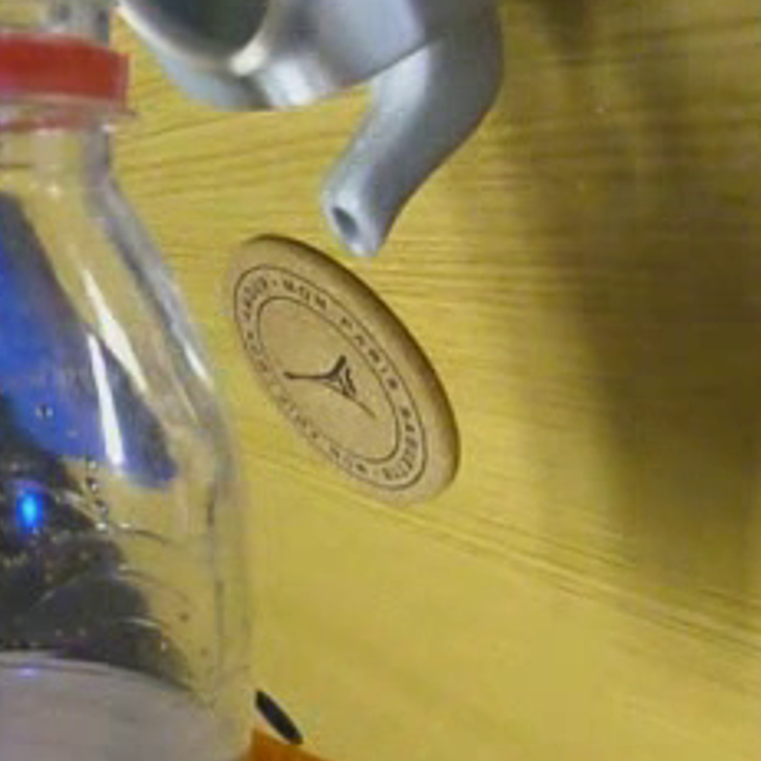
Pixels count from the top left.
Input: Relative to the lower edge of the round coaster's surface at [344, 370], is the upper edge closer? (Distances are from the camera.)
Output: Yes
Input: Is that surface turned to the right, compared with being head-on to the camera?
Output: No
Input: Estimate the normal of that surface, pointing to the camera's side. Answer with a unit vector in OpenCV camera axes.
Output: [-0.69, 0.56, -0.45]
